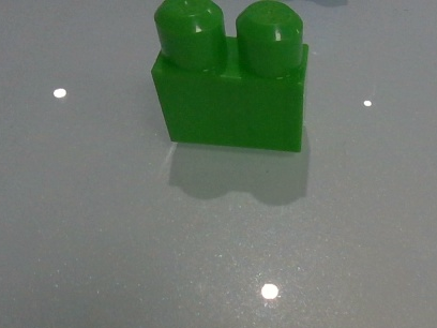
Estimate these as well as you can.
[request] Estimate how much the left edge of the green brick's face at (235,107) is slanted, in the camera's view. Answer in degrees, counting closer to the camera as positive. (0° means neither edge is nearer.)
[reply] -13
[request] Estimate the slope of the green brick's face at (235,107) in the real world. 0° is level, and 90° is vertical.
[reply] 89 deg
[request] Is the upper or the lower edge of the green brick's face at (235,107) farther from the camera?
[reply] The lower edge
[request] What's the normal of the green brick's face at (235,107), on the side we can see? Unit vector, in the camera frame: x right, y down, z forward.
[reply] [-0.19, 0.71, -0.67]
